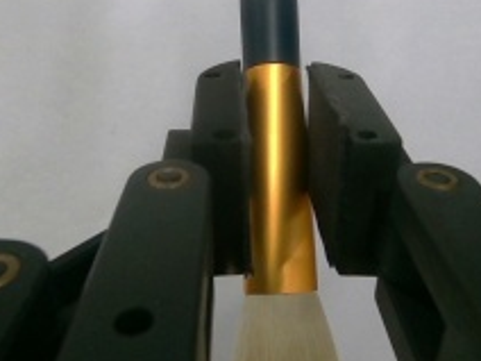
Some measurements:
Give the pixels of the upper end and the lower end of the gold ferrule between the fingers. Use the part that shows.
x=275, y=63 and x=286, y=293
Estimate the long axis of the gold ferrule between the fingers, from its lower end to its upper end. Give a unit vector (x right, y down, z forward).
(-0.03, -0.98, 0.18)
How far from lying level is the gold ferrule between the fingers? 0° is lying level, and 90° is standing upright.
4 deg.
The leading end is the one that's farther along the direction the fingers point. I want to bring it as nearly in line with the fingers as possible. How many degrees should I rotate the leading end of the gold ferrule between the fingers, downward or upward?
Turn it 59 deg down.
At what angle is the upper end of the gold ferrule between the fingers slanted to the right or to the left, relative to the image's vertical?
3 deg left.
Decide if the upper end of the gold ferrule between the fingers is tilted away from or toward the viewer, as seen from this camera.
Away.
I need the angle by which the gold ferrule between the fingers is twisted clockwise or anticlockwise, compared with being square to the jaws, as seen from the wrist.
2 deg anticlockwise.
